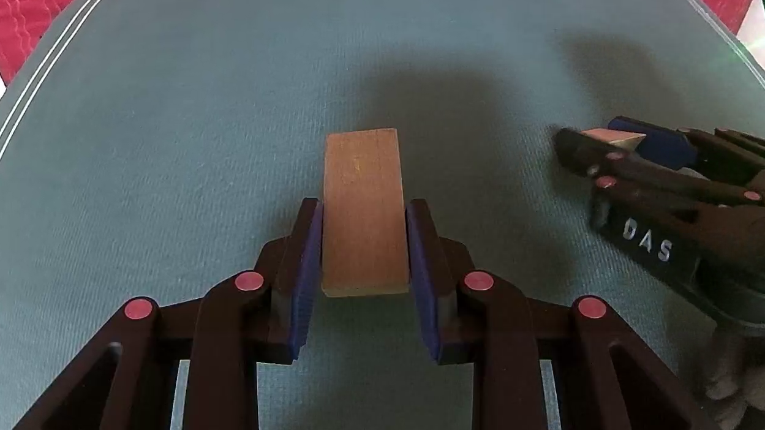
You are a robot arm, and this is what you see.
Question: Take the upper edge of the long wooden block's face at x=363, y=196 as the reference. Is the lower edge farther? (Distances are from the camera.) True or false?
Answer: False

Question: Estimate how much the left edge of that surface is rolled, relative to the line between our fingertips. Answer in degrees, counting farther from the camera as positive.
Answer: 5

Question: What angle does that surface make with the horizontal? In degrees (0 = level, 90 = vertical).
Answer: 8 degrees

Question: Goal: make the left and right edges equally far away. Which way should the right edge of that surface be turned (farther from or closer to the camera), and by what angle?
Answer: Turn it 6 degrees farther from the camera

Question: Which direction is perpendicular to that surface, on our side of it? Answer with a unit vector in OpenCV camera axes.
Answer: x=-0.05, y=-0.39, z=-0.92

